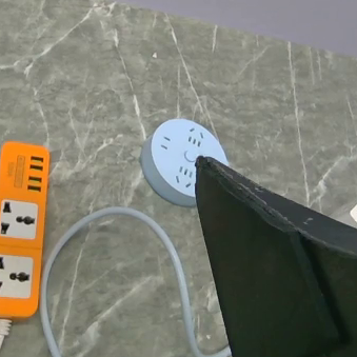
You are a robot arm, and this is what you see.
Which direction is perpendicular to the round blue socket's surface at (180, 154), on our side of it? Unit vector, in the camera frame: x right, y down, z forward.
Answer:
x=0.48, y=-0.38, z=-0.79
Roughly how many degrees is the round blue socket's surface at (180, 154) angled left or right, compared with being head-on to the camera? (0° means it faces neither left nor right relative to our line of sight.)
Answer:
right by 32°
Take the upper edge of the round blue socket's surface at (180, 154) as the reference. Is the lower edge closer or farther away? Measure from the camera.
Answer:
closer
